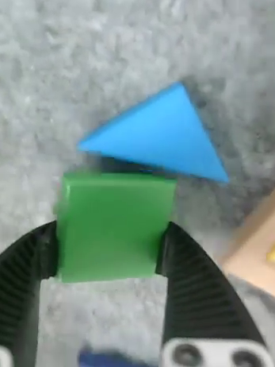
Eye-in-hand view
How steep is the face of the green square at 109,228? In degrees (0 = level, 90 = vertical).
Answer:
14°.
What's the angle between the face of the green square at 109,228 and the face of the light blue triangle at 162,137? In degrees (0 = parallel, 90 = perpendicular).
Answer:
13°.
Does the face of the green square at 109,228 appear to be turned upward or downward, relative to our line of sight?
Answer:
Downward.
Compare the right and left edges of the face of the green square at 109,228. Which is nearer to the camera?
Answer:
The left edge.
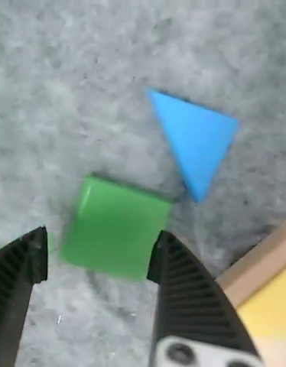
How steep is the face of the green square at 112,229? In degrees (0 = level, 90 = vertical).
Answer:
1°.
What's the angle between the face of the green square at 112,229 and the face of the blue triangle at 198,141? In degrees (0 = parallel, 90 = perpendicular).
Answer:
4°.
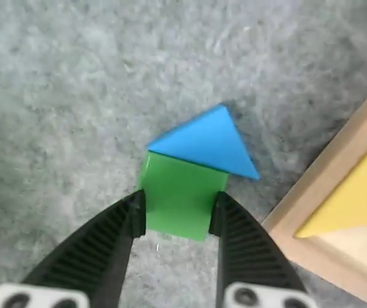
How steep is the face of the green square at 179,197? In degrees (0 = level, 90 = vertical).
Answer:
2°.
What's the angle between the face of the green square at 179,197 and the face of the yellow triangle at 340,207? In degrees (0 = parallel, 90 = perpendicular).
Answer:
2°.
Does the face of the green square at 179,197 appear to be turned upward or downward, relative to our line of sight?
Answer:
Downward.
